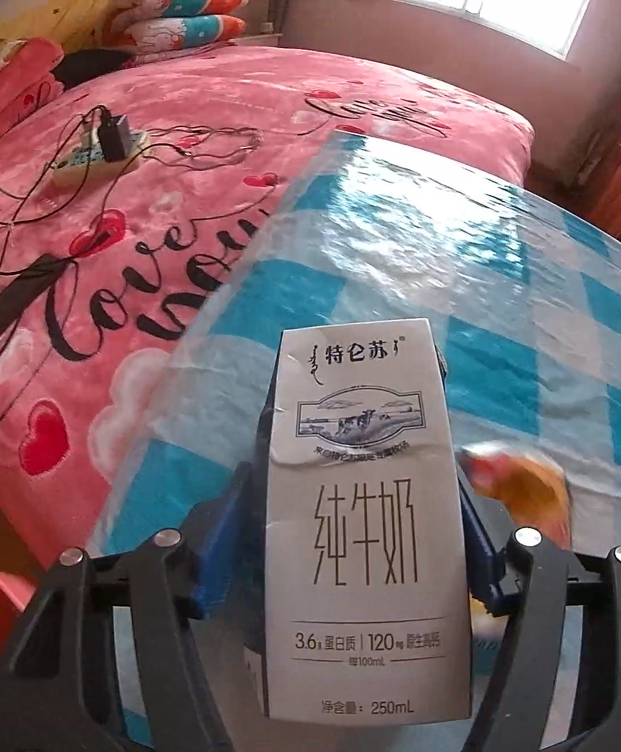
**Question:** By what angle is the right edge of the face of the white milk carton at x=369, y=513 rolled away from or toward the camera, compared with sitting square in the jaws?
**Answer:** Toward by 10 degrees.

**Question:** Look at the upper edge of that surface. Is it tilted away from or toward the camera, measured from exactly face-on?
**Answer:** Away.

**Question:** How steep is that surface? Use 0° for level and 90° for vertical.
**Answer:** 18 degrees.

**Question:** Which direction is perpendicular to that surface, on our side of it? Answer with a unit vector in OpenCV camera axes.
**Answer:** x=-0.24, y=-0.52, z=-0.82

